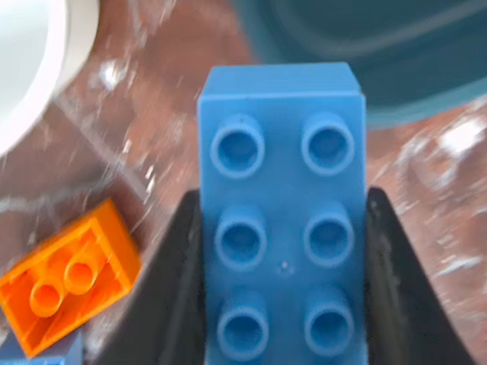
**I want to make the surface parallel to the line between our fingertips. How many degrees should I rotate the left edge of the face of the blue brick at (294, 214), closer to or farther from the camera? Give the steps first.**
Normal (right, down, forward): (-0.05, 0.39, -0.92)
Line between the fingertips: (1.00, 0.01, -0.08)
Result: Turn it 1° farther from the camera.

